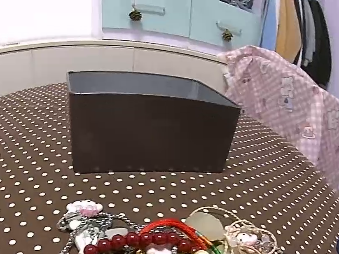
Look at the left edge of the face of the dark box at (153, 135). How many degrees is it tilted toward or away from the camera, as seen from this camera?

toward by 18 degrees

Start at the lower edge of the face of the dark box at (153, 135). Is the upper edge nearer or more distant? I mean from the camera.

nearer

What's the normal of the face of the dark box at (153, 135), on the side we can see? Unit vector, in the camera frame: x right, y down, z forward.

x=0.33, y=0.40, z=-0.86

